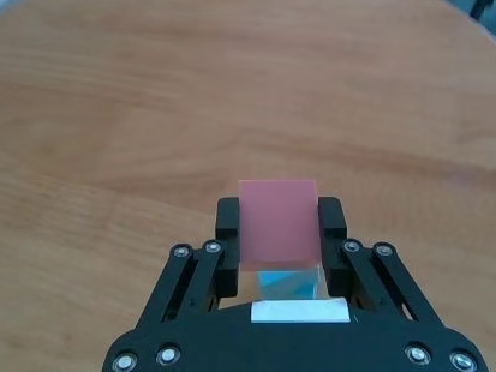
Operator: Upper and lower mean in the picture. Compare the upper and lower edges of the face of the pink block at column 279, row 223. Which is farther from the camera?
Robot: the upper edge
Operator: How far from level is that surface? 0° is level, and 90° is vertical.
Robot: 7°
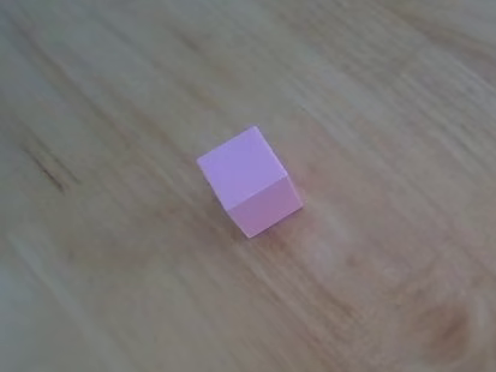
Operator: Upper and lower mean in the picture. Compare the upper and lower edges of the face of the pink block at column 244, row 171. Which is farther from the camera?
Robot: the upper edge
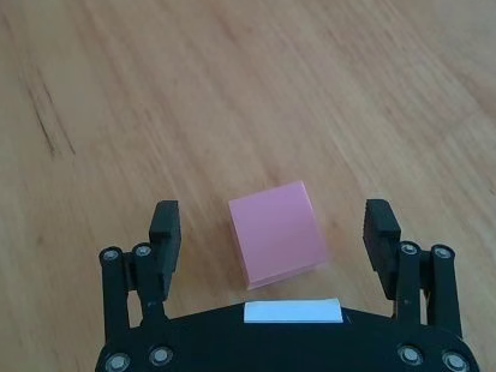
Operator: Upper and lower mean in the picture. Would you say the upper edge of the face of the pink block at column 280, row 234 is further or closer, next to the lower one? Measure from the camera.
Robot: further
